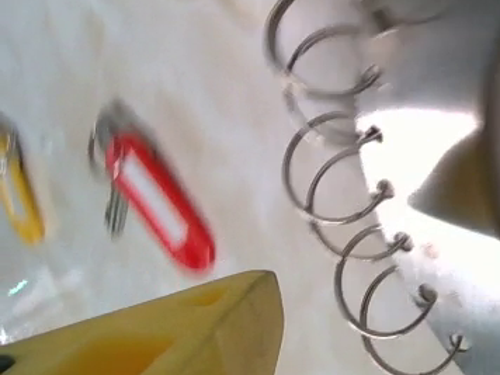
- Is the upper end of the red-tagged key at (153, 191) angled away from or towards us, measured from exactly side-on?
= Away.
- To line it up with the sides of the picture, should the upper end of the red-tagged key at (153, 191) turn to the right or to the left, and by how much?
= Turn it right by 35°.
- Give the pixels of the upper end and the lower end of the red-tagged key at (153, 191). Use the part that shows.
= (98, 111) and (207, 268)
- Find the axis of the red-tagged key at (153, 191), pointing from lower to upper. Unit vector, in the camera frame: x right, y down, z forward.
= [-0.57, -0.80, 0.18]
